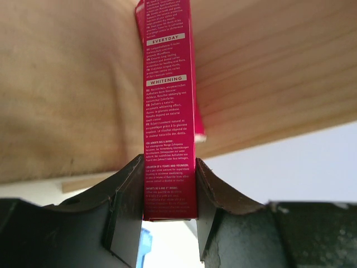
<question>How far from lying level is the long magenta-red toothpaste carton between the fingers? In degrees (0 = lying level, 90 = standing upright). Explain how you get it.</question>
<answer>Ends: upper x=165, y=0; lower x=170, y=219
Axis, lower to upper (right, down, forward): [-0.03, -0.97, 0.22]
Up: [0.86, -0.28, -0.43]
Result: 8°</answer>
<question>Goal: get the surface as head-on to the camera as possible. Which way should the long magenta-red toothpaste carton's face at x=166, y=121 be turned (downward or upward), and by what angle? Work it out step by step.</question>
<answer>Normal (right, down, forward): [-0.23, -0.21, -0.95]
Result: turn it 16° downward</answer>
